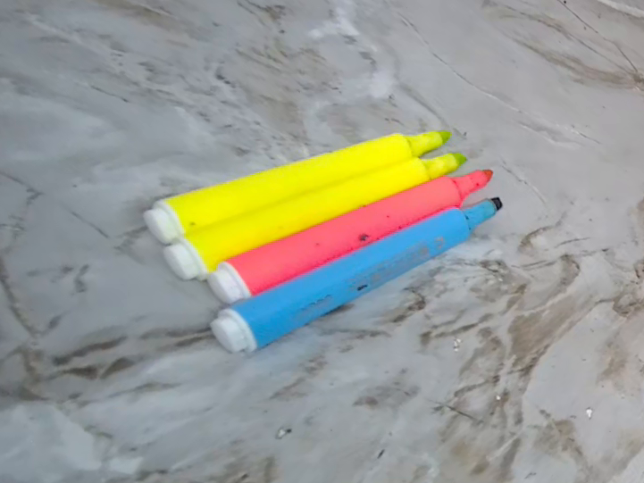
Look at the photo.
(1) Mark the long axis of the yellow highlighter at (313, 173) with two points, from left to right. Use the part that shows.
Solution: (146, 224) and (449, 132)
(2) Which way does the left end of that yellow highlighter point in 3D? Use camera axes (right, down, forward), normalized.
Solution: (-0.83, 0.39, -0.40)
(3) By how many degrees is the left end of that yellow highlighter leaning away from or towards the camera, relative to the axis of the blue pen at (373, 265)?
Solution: Away from the camera by 1°.
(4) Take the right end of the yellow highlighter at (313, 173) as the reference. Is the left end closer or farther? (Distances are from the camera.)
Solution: Closer.
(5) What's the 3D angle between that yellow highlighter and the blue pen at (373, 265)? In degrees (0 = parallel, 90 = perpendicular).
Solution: 2°.
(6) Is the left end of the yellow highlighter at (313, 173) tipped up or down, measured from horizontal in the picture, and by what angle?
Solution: Down by 17°.
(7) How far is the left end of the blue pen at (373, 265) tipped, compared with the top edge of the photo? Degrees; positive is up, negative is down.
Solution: -26
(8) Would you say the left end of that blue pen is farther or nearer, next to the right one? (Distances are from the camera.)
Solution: Nearer.
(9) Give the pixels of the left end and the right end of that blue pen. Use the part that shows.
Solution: (219, 342) and (501, 203)
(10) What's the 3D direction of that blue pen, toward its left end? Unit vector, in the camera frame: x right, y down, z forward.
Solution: (-0.81, 0.41, -0.42)
